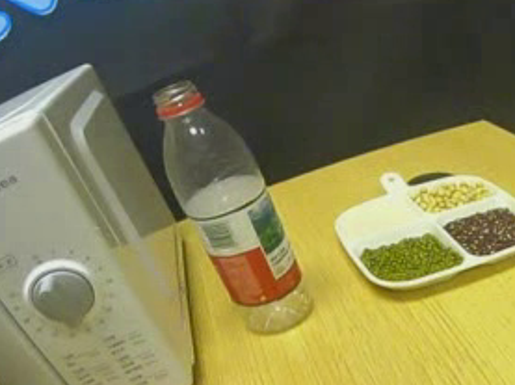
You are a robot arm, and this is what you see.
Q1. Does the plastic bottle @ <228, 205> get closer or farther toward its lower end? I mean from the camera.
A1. farther

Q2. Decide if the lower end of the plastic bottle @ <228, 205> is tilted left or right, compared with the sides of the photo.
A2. right

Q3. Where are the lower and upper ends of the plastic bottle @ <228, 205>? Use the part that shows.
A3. <286, 328> and <170, 84>

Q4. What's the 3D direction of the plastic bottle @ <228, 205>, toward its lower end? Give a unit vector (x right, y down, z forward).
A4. (0.36, 0.91, 0.22)

